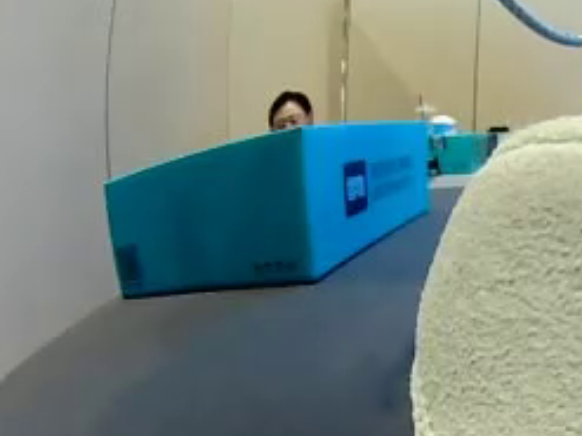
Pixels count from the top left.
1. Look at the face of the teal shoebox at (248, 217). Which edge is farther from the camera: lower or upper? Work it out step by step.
Normal (right, down, forward): [-0.51, 0.23, -0.83]
Result: lower
